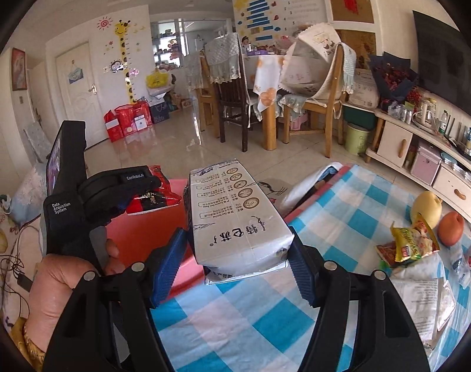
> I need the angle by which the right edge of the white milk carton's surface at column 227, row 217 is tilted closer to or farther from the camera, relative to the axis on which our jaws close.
Closer to the camera by 10°
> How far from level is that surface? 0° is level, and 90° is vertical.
8°
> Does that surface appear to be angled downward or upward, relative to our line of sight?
Upward
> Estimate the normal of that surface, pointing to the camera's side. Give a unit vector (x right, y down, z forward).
(-0.18, -0.72, -0.67)
